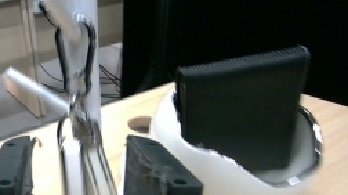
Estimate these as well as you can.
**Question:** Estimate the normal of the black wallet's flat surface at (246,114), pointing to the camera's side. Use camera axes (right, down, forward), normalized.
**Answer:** x=0.36, y=0.27, z=-0.89

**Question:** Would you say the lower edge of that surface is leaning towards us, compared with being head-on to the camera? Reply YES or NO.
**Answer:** NO

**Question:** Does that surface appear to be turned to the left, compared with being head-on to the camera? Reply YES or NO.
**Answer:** NO

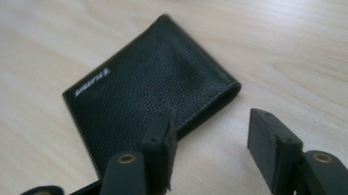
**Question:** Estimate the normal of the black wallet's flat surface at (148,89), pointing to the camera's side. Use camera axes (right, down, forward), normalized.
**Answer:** x=-0.29, y=-0.41, z=-0.87

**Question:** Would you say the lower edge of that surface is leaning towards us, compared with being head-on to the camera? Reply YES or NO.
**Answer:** YES

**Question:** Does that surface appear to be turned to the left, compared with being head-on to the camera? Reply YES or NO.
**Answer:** YES

